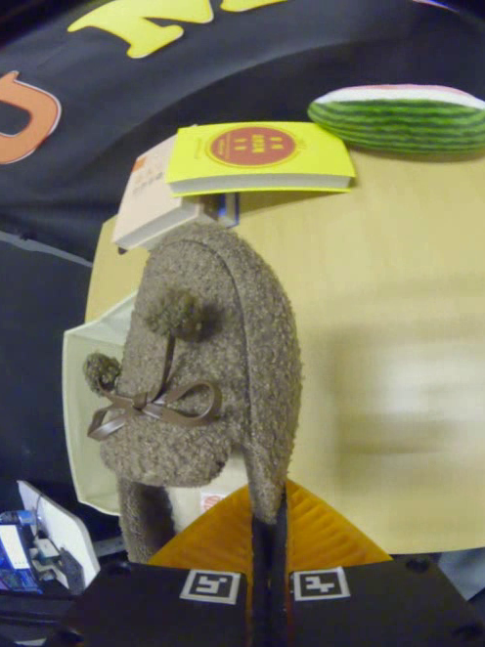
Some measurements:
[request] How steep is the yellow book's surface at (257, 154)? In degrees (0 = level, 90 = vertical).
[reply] 30°.
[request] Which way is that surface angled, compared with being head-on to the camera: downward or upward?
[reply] Upward.
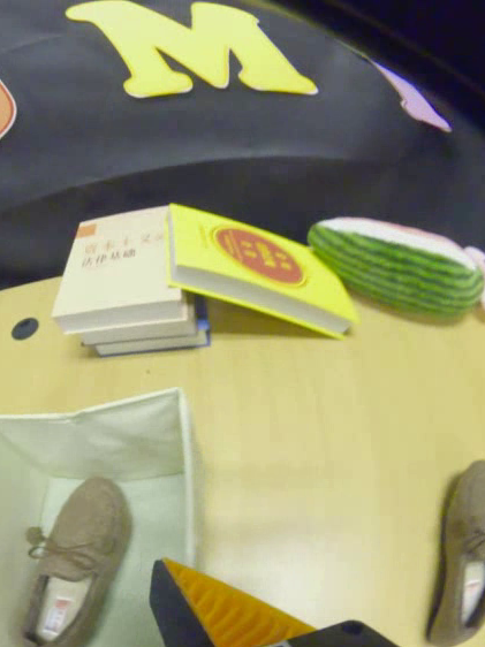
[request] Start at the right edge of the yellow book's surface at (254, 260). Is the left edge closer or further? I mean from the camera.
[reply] Closer.
